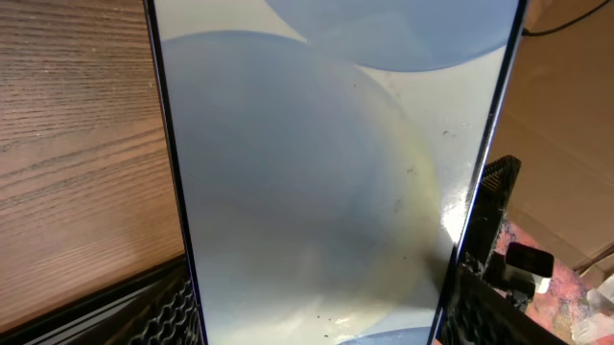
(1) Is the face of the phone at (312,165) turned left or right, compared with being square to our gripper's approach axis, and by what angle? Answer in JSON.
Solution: {"direction": "right", "degrees": 1}
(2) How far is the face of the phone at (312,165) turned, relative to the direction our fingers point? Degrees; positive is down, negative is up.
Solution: -3
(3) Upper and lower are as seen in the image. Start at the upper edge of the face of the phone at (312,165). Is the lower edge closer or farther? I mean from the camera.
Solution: farther
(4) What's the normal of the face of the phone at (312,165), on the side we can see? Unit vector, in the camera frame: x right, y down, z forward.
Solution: [0.02, 0.39, -0.92]
